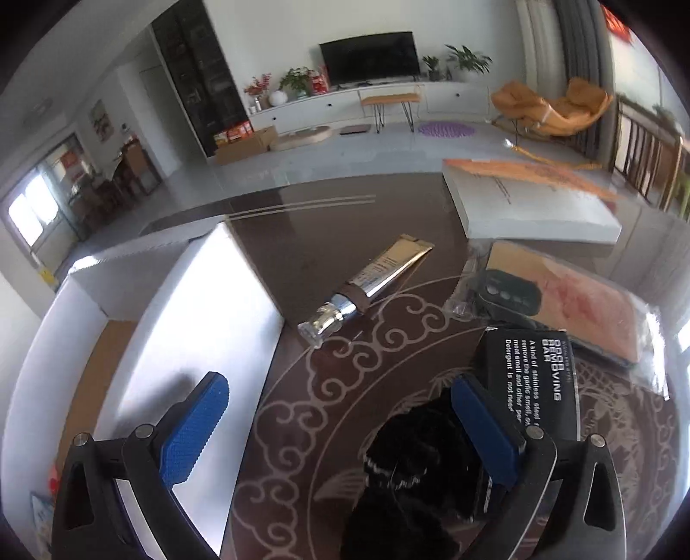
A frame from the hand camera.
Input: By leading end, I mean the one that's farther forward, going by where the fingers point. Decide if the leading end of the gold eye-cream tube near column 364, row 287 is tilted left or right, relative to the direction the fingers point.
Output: Right
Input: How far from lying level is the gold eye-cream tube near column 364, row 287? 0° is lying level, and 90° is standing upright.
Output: 8°
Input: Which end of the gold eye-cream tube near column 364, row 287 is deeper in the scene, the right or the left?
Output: The right end
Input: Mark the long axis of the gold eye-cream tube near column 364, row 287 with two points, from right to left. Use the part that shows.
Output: column 424, row 234 and column 305, row 339
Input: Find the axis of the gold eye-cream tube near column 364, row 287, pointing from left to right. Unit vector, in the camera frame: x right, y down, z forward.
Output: x=0.68, y=-0.55, z=0.49
